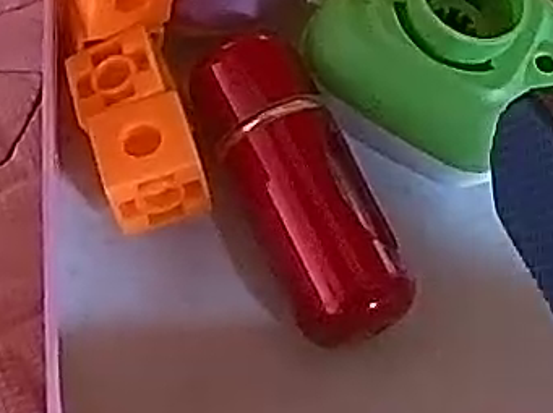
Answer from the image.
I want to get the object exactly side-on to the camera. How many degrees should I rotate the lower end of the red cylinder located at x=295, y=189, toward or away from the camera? Turn it 16 degrees away from the camera
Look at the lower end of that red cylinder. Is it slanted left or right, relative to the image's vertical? Right
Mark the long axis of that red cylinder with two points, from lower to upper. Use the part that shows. x=372, y=337 and x=217, y=40
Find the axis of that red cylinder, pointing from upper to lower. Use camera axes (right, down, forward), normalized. [0.44, 0.86, -0.26]
